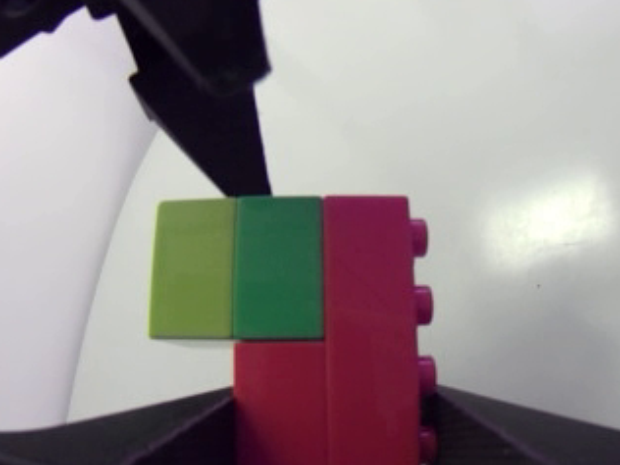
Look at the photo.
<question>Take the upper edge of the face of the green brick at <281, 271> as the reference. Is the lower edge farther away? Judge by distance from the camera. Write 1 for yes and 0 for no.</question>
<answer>0</answer>
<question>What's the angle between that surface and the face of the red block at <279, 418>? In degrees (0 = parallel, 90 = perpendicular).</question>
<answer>6°.</answer>
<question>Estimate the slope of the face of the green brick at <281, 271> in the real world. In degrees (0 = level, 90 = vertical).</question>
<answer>45°.</answer>
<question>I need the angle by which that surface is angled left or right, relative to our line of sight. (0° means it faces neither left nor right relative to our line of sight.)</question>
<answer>Left by 4°.</answer>
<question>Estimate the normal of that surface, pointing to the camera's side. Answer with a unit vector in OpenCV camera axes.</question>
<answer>(0.00, -0.30, -0.95)</answer>
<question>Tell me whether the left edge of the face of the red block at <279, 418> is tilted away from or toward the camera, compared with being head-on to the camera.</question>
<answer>Away from the camera.</answer>
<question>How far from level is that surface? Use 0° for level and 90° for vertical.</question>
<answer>40°.</answer>
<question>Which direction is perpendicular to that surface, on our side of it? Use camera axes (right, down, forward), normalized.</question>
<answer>(-0.10, -0.28, -0.96)</answer>
